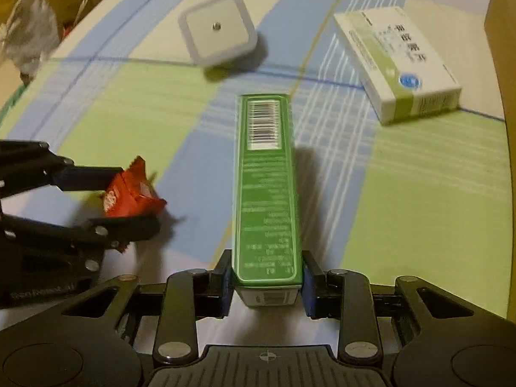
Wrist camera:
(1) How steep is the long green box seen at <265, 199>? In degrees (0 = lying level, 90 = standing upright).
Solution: 3 degrees
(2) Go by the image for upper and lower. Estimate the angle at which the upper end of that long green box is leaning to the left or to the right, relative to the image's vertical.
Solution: To the left by 1 degree
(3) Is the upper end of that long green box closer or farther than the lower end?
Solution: Farther
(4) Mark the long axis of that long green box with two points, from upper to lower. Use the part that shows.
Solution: <264, 94> and <267, 305>
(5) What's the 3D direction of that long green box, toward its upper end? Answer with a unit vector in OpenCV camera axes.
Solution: (0.00, -0.87, 0.49)
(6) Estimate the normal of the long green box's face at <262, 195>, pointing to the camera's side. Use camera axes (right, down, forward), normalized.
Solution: (-0.08, -0.49, -0.87)
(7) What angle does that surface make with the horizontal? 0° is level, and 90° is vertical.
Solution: 8 degrees
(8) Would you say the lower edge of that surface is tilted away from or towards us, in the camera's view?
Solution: Towards us
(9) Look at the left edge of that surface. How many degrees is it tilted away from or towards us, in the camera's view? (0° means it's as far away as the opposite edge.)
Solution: Away from us by 4 degrees
